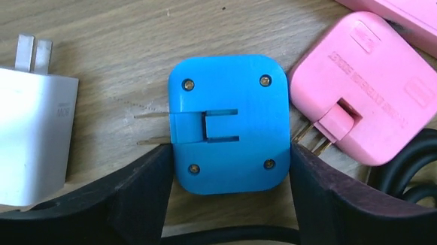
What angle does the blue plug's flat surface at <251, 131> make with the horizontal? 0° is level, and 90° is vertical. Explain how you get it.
Normal (right, down, forward): (-0.06, 0.09, -0.99)
Up: (-0.03, 0.10, -1.00)
Result: 2°

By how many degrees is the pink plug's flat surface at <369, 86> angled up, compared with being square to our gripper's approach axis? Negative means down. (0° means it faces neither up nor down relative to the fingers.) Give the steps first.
Normal (right, down, forward): (-0.06, 0.12, -0.99)
Fingers: (0.05, -0.79, 0.61)
Result: 45

